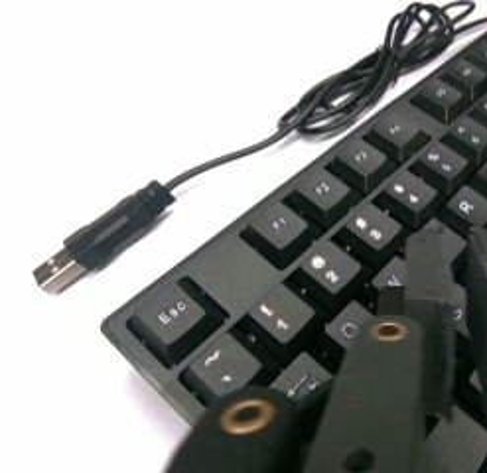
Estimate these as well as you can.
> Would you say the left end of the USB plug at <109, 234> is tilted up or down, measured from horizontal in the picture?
Down
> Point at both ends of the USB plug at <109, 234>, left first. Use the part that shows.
<40, 286> and <167, 189>
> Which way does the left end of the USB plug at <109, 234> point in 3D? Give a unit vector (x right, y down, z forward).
(-0.72, 0.68, -0.15)
